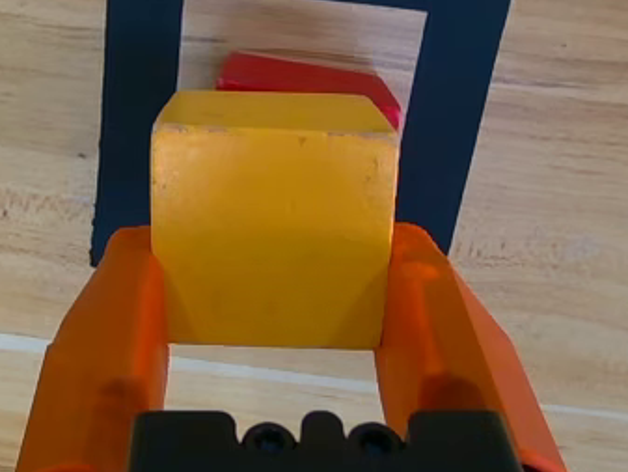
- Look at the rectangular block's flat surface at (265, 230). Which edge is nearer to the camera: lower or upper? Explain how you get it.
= Normal (right, down, forward): (0.05, 0.37, -0.93)
Result: Upper
